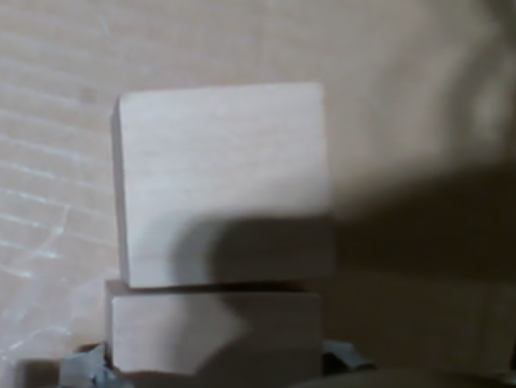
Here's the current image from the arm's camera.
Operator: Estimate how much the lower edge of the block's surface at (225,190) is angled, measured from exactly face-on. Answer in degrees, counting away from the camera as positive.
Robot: -4
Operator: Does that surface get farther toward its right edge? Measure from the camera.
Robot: yes
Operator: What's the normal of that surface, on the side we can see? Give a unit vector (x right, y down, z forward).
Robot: [0.20, -0.06, -0.98]
